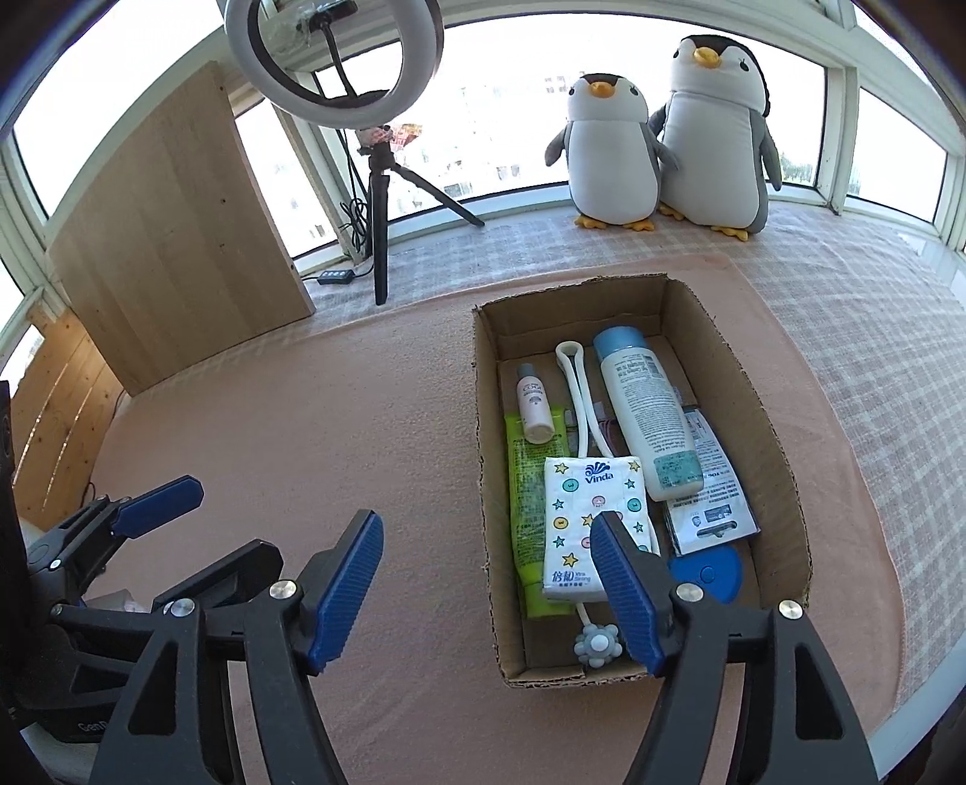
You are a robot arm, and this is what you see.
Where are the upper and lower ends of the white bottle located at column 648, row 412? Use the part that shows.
column 610, row 326 and column 681, row 500
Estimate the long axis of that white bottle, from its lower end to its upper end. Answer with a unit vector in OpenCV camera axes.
[-0.08, -0.75, 0.66]
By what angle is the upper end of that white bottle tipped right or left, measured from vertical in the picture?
Left by 22°.
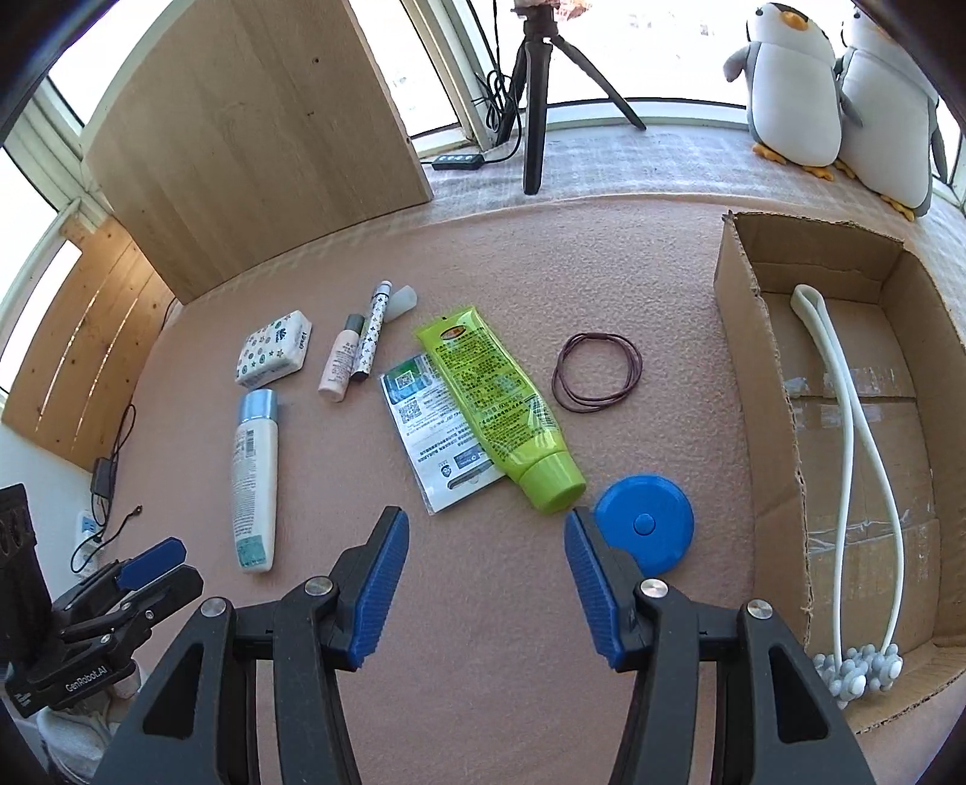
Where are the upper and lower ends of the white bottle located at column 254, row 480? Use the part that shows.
column 261, row 388 and column 256, row 571
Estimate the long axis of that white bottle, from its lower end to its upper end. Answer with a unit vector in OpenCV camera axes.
[-0.19, -0.86, 0.48]
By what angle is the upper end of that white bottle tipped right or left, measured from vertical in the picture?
Right by 1°.
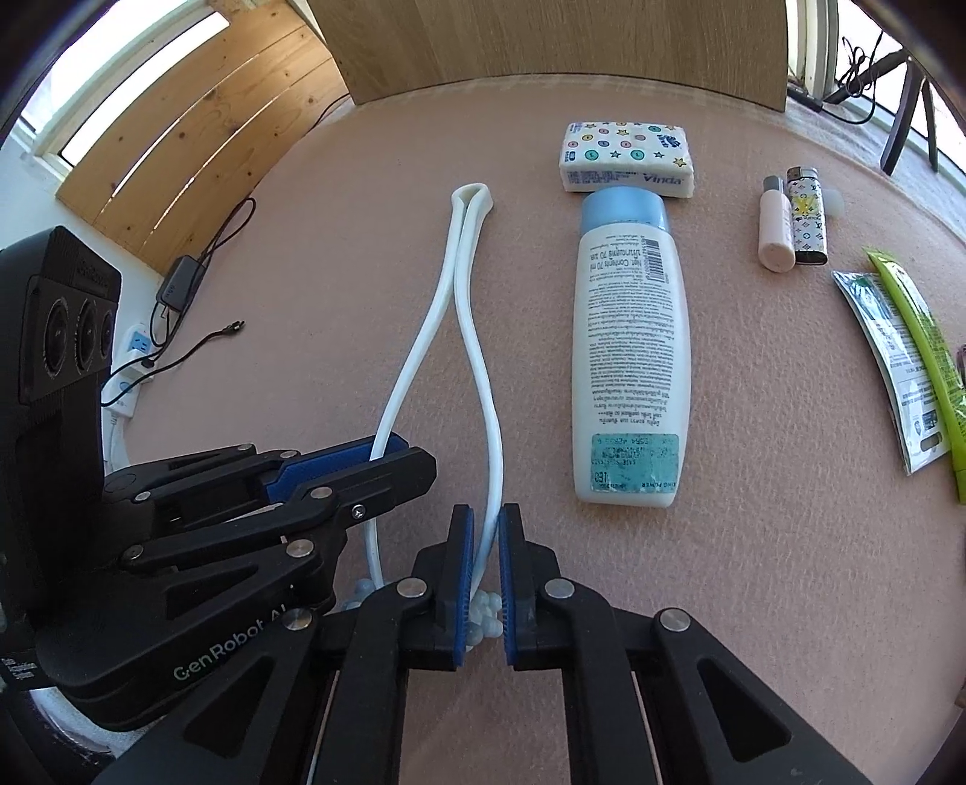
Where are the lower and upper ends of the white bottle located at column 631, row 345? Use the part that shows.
column 629, row 505 and column 614, row 186
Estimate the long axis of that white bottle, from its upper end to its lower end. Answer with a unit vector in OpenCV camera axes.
[-0.10, 0.96, -0.27]
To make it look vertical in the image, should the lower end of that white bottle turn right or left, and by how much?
Turn it left by 3°.
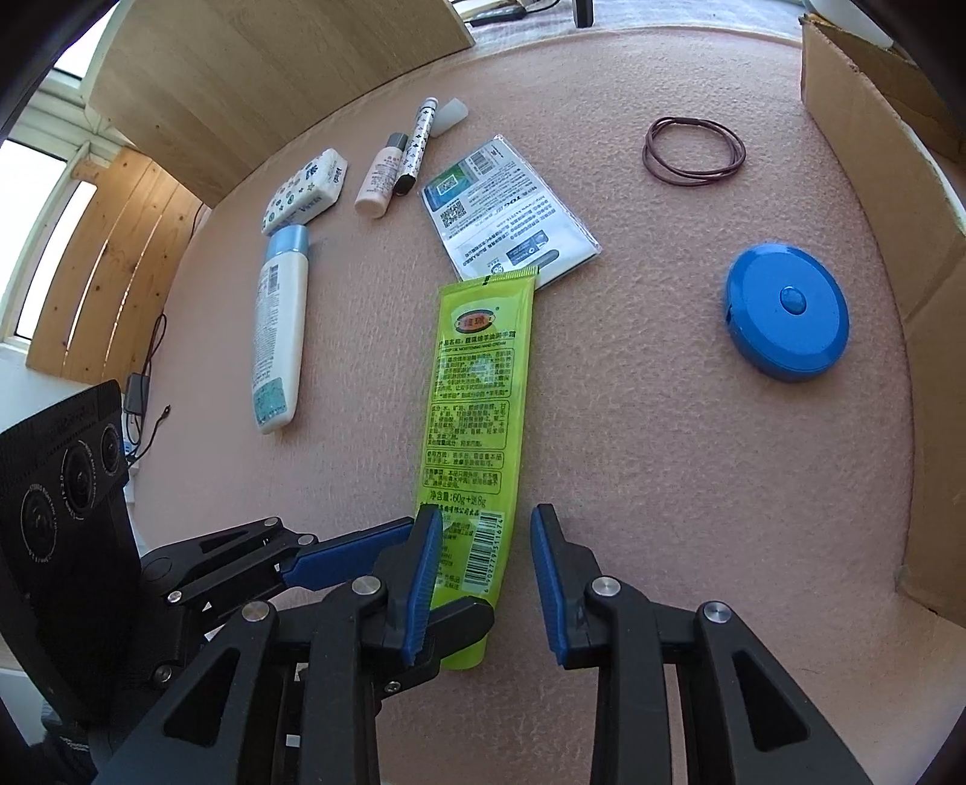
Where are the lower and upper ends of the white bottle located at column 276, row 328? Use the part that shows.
column 274, row 433 and column 290, row 224
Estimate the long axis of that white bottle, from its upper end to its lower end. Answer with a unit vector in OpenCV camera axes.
[0.15, 0.95, -0.27]
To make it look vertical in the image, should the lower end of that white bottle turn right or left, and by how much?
Turn it right by 4°.
